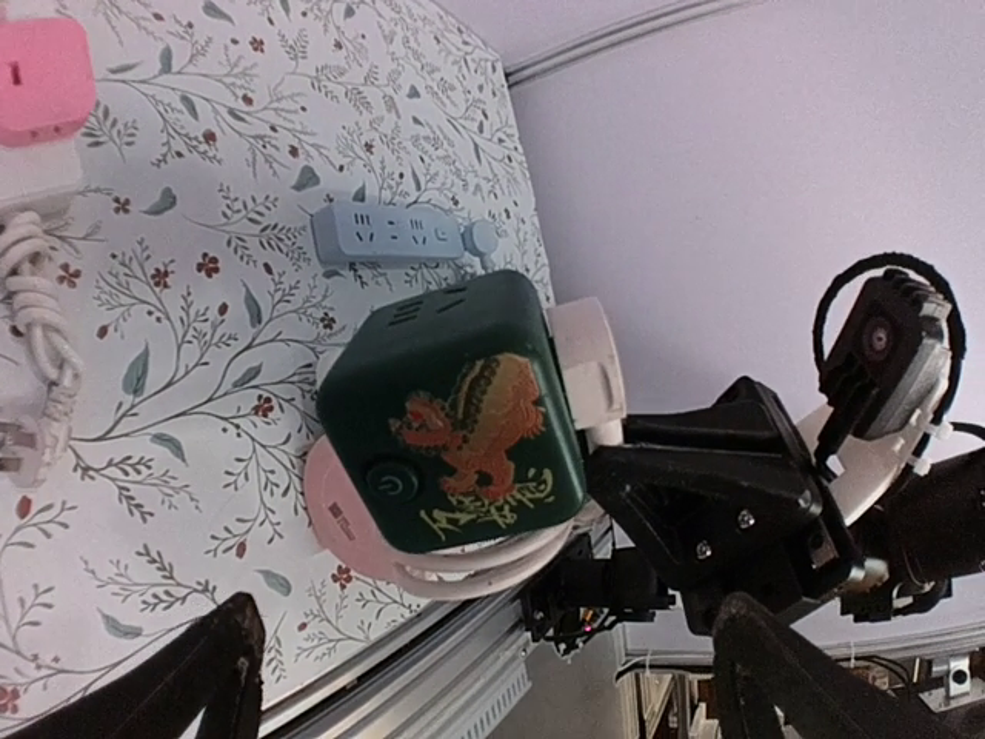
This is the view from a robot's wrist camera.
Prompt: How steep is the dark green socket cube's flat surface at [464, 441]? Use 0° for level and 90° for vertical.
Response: 69 deg

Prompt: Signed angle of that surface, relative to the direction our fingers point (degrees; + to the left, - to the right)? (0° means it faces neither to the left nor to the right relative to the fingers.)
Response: 1

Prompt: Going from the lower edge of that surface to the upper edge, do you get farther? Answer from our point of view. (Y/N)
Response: N

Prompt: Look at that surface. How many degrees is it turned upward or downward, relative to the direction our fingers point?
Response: 0 deg

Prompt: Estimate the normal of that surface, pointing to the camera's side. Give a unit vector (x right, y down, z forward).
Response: x=-0.01, y=0.44, z=-0.90

